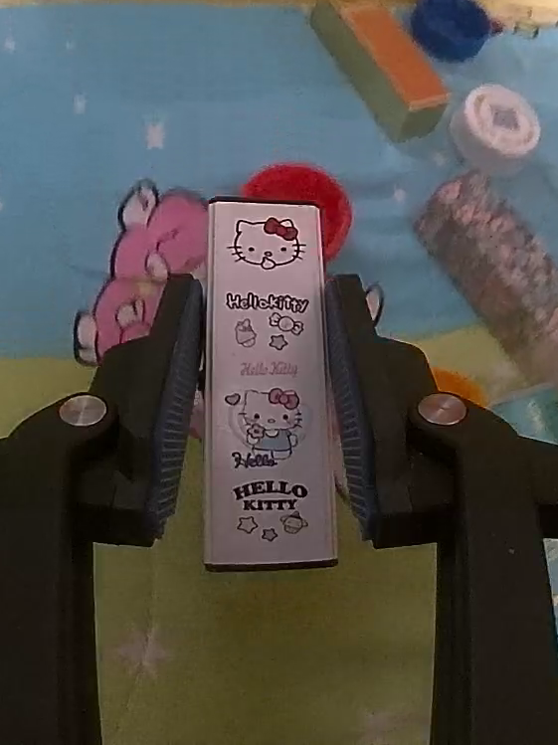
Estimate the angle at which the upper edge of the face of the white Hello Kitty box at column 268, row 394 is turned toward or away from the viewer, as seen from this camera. Away from the viewer by 8°.
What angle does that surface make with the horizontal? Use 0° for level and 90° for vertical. 6°.
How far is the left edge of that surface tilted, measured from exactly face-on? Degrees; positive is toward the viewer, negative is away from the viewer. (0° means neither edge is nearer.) 8
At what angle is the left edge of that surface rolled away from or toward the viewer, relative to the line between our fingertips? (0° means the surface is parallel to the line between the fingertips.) Toward the viewer by 7°.
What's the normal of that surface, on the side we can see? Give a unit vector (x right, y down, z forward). [0.15, -0.17, -0.97]
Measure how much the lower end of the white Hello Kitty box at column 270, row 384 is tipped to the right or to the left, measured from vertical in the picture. To the right by 2°.
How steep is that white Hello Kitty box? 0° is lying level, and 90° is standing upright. 6°.
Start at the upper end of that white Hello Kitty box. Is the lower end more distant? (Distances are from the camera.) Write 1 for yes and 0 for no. 0
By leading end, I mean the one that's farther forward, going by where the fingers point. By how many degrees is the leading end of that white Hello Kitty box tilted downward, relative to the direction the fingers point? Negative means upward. -43
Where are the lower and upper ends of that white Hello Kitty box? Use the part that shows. column 275, row 568 and column 265, row 198
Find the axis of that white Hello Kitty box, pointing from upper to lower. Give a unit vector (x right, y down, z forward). [0.03, 0.99, -0.16]
